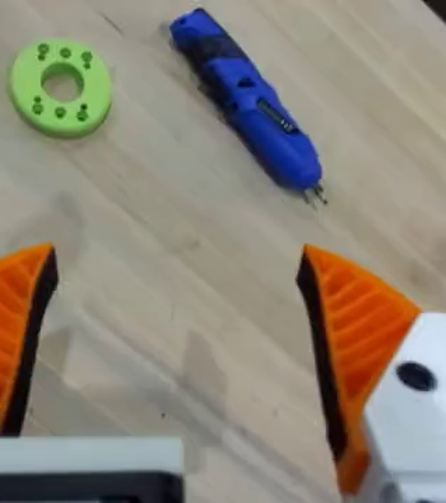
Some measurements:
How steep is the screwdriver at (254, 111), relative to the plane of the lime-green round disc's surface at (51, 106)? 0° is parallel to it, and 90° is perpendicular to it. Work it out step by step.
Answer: Ends: lower (322, 205); upper (182, 13)
Axis, upper to lower (right, down, forward): x=0.58, y=0.81, z=0.08
Other normal: x=0.34, y=-0.16, z=-0.93
Result: 0°
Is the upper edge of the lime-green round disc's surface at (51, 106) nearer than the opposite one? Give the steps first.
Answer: Normal (right, down, forward): x=0.34, y=-0.16, z=-0.93
Result: no
